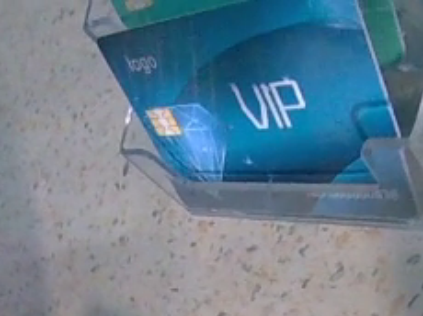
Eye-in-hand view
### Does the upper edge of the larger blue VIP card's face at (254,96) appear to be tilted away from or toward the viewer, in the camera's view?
Toward the viewer.

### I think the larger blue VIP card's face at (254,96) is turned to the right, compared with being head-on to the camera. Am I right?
Nope.

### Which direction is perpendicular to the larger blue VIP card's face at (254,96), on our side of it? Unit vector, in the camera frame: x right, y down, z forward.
(-0.60, 0.58, -0.56)

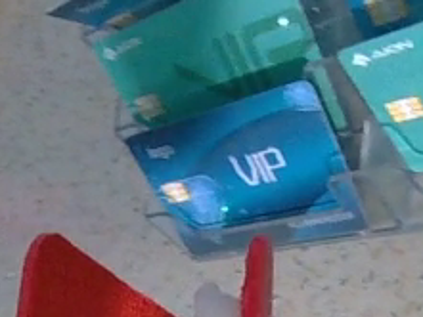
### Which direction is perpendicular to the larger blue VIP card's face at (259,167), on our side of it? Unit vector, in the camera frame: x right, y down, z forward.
(-0.48, 0.54, -0.70)

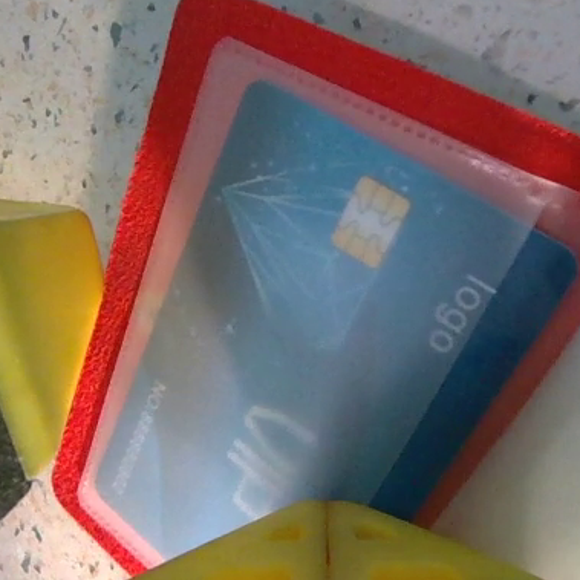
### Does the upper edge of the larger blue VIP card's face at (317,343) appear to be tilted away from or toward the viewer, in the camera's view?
Toward the viewer.

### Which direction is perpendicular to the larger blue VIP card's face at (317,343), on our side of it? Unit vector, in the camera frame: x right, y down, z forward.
(-0.53, 0.12, -0.84)

